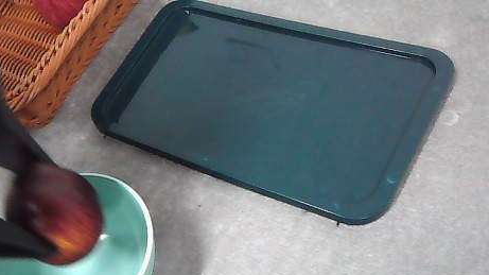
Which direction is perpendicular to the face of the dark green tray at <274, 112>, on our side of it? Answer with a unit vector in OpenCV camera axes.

x=-0.11, y=-0.61, z=-0.79

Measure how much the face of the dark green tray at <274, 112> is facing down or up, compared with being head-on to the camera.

40° up

